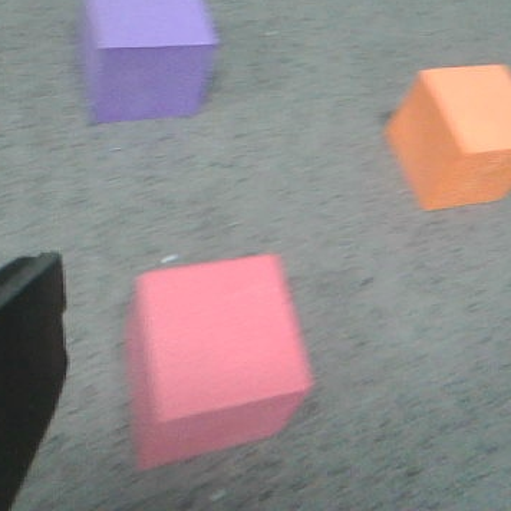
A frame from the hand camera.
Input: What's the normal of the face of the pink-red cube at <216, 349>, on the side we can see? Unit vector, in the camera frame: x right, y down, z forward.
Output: [0.20, -0.48, -0.86]
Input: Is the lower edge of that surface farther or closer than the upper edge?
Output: closer
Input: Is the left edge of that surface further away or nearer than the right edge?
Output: nearer
